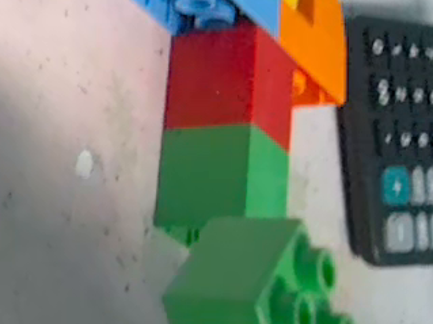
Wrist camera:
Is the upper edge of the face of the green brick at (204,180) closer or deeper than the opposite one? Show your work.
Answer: Normal (right, down, forward): [-0.38, -0.33, -0.87]
Result: deeper
